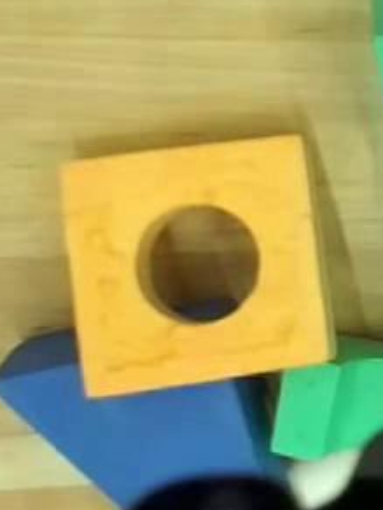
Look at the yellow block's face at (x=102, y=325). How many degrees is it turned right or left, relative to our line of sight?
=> Left by 15 deg
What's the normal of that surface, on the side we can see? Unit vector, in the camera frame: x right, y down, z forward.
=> [-0.21, -0.02, -0.98]
